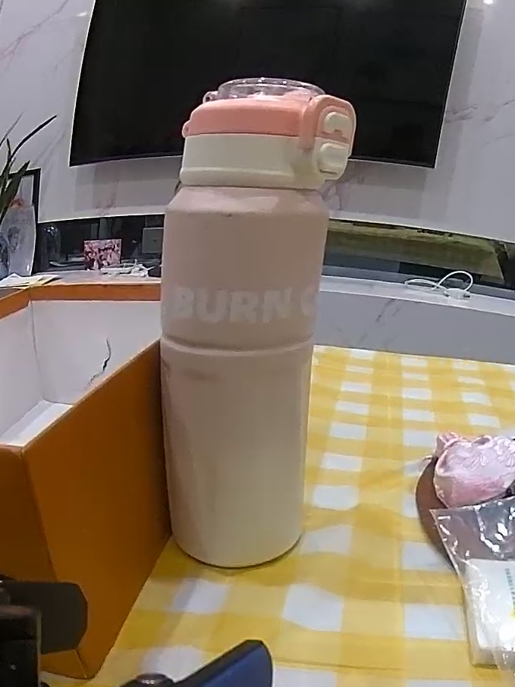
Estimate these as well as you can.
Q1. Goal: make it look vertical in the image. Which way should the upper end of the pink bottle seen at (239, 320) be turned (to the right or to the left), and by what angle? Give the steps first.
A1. Ends: upper (273, 79); lower (236, 566)
Result: Turn it 4° left

